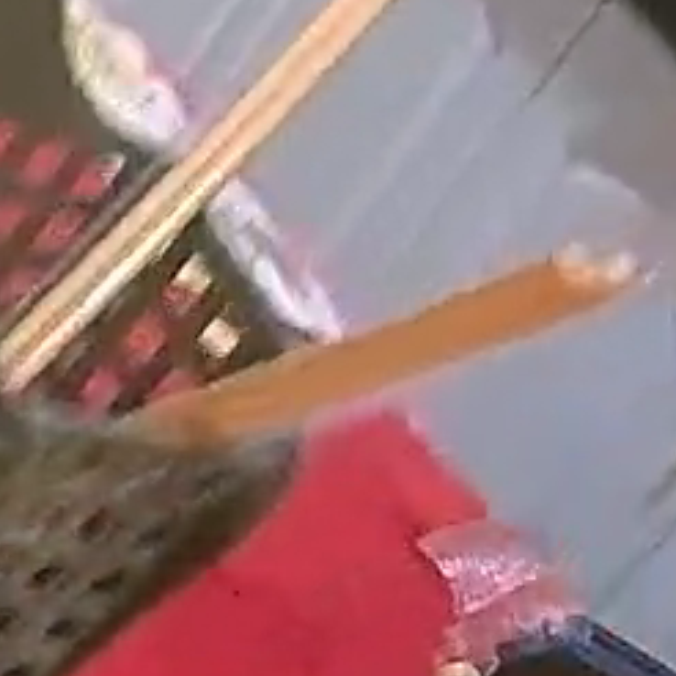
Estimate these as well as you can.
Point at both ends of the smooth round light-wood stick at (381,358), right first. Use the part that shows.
(635,257) and (123,450)
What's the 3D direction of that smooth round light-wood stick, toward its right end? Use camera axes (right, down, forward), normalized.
(0.82, -0.30, -0.49)
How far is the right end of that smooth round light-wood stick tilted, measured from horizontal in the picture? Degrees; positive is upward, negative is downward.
21
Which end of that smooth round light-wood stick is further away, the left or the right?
Left.
